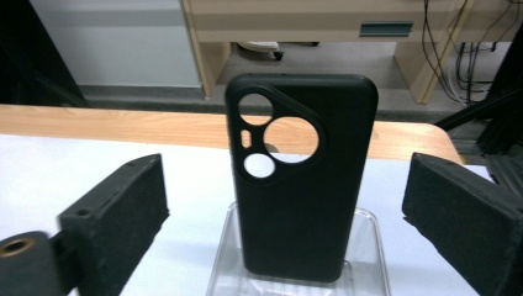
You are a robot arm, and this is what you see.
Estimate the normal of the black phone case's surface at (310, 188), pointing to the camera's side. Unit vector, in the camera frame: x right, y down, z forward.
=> (-0.12, 0.53, -0.84)
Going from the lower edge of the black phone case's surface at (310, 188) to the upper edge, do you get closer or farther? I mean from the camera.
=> closer
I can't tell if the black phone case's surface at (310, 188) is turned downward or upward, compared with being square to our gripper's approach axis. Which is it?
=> downward
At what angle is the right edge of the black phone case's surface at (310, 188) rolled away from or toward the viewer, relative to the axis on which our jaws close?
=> toward the viewer by 7 degrees
